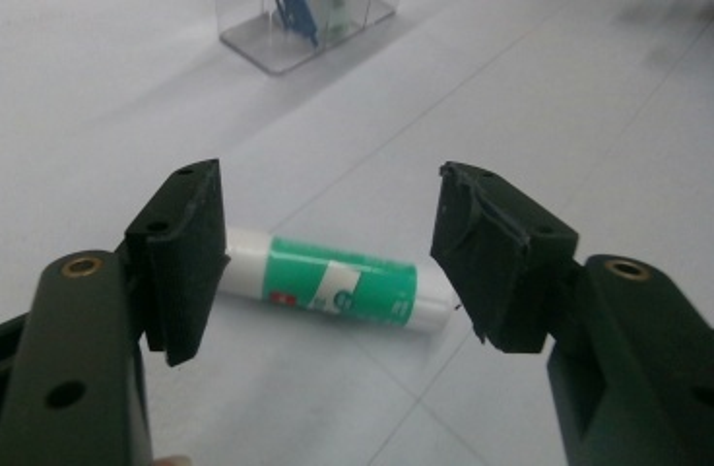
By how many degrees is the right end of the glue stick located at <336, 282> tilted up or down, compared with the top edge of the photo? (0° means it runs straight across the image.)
11 deg down
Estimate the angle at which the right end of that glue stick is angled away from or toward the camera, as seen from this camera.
4 deg away
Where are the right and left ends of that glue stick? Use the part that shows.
<458, 306> and <221, 258>
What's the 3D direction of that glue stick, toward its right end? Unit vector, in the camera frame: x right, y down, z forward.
x=0.98, y=0.19, z=0.09
